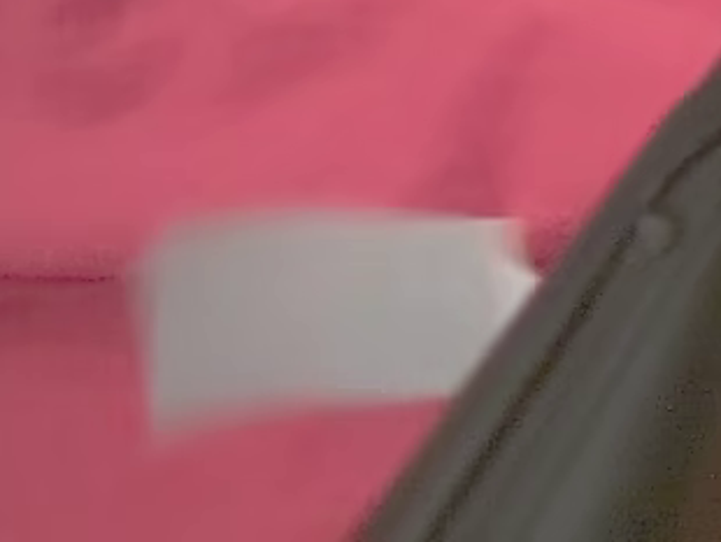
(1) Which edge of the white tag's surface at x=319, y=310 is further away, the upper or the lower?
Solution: the lower edge
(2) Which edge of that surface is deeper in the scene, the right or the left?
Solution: the left edge
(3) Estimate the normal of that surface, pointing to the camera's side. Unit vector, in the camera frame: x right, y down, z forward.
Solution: x=-0.59, y=0.18, z=-0.79
